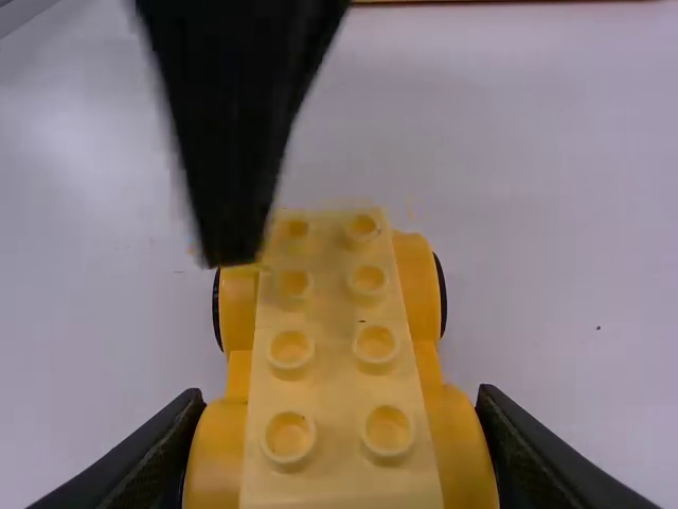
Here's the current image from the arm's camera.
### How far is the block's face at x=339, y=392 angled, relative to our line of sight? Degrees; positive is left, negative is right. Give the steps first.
Normal (right, down, forward): x=-0.02, y=-0.68, z=-0.73
Result: 1

